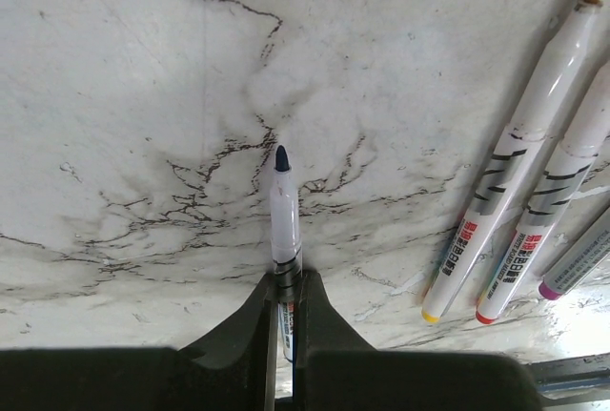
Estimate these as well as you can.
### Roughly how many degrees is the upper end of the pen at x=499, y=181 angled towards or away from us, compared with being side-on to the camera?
41° towards.

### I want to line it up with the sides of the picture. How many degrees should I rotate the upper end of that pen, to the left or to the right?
Turn it 28° left.

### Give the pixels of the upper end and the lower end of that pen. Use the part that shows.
x=595, y=0 and x=426, y=320

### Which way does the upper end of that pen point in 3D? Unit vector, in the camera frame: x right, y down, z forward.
[0.01, -0.72, -0.70]

